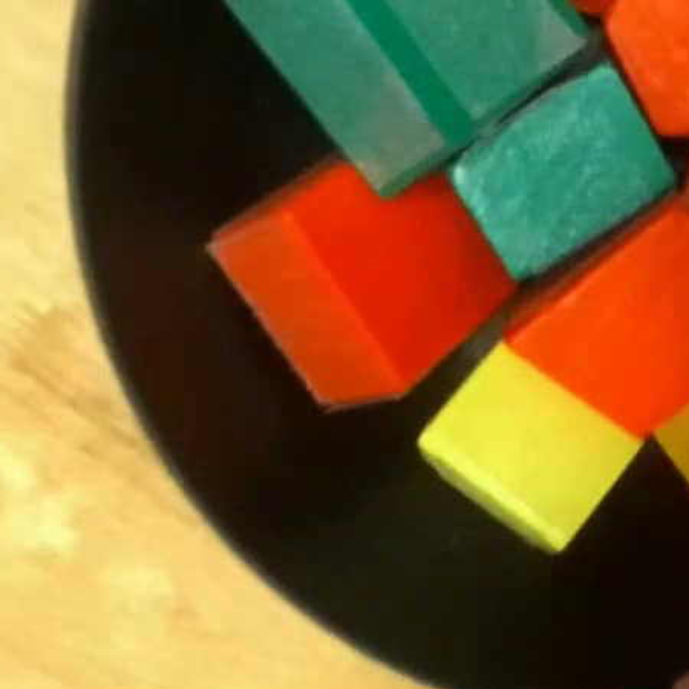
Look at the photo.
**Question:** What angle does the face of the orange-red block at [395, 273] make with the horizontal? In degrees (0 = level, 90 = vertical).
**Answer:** 42°

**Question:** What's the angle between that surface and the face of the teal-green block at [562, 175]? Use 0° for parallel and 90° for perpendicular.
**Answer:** 43°

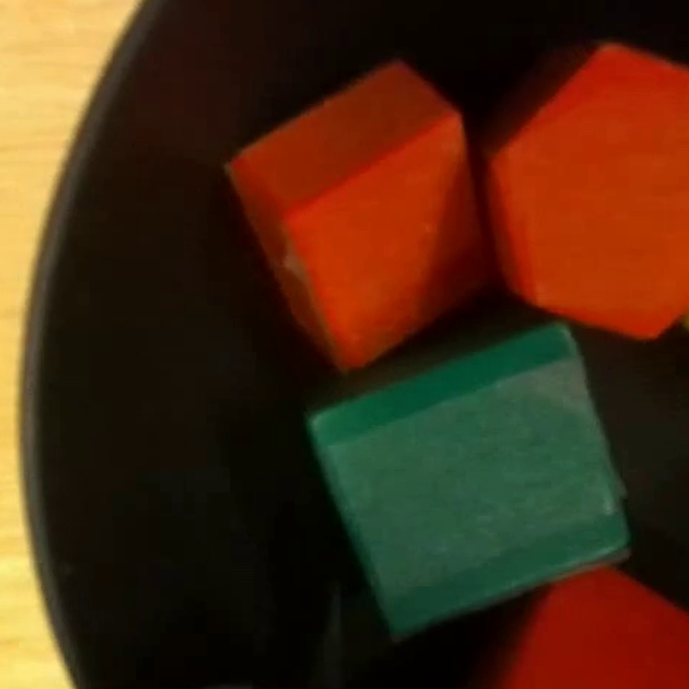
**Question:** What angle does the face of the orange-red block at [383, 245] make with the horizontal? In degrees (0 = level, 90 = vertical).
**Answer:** 33°

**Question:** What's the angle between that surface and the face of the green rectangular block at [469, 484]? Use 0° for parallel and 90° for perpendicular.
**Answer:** 28°

